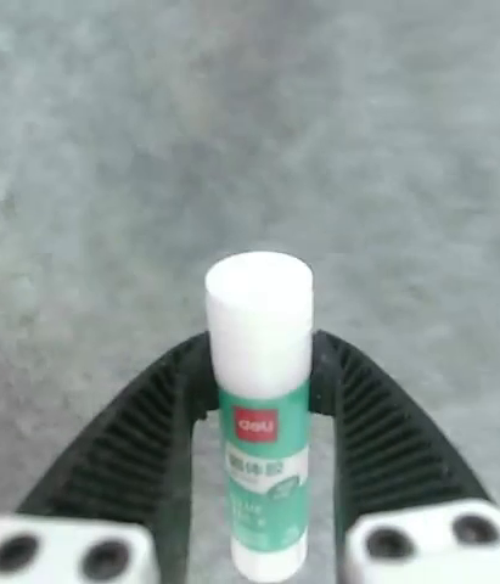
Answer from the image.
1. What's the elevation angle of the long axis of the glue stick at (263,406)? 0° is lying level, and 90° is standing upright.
4 degrees
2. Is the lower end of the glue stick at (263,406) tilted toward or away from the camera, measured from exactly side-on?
away from the camera
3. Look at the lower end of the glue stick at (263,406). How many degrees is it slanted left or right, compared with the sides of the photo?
3 degrees right
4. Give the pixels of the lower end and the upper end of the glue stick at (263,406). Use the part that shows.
(272,582) and (255,252)
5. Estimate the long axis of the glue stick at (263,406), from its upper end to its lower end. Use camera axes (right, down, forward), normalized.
(0.05, 0.91, 0.41)
